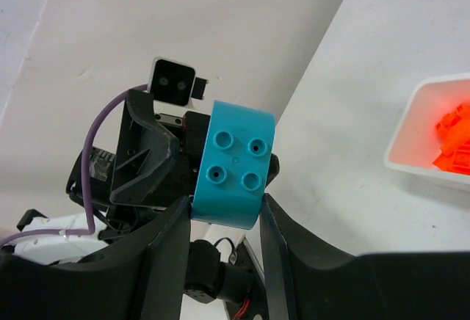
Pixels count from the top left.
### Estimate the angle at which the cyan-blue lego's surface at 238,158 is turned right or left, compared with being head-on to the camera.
Right by 8°

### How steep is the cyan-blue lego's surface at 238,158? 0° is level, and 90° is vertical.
73°

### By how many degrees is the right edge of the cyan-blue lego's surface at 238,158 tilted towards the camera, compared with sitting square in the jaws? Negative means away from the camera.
-8

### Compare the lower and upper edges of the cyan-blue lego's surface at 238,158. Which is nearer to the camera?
The lower edge

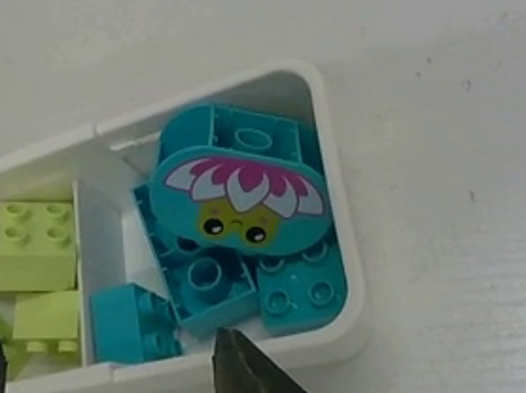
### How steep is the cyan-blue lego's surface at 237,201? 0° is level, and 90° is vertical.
56°

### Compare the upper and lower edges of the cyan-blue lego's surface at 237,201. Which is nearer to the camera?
The upper edge

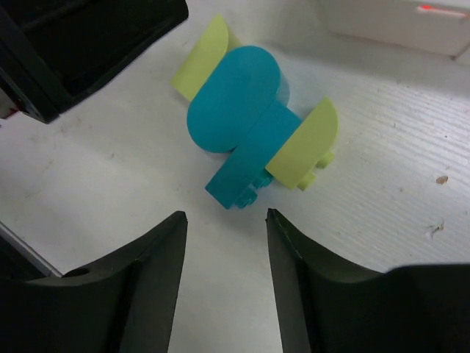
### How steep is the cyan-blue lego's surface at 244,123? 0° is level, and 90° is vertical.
1°

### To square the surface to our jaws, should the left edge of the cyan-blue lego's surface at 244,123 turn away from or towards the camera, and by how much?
Turn it towards the camera by 18°

